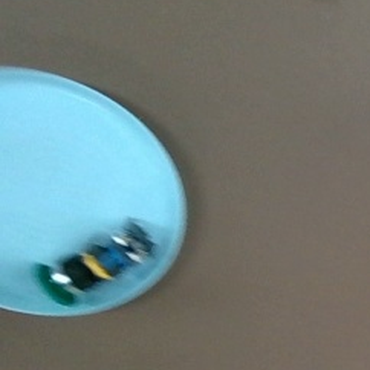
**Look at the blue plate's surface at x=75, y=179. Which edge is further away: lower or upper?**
the lower edge

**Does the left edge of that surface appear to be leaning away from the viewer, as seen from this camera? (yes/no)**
yes

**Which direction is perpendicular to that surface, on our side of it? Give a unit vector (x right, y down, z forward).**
[-0.11, 0.17, -0.98]

